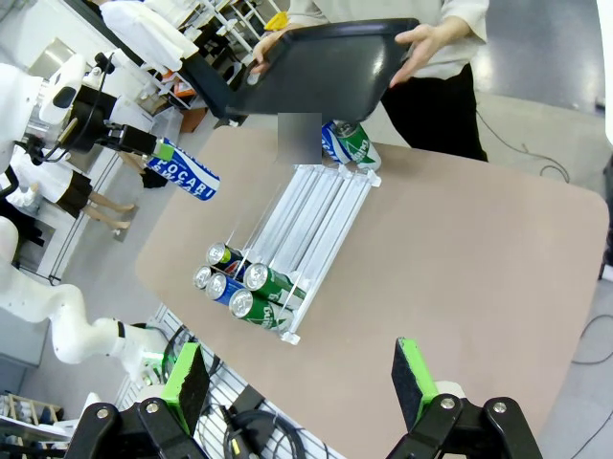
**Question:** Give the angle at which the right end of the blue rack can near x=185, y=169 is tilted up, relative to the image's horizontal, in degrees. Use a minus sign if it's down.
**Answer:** -37

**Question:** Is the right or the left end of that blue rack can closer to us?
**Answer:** left

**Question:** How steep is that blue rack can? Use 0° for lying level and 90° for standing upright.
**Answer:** 84°

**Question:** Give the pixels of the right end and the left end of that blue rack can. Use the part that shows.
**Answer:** x=216, y=192 and x=154, y=146

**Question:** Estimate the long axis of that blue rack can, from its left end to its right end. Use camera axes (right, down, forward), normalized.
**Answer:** x=0.44, y=0.39, z=0.81

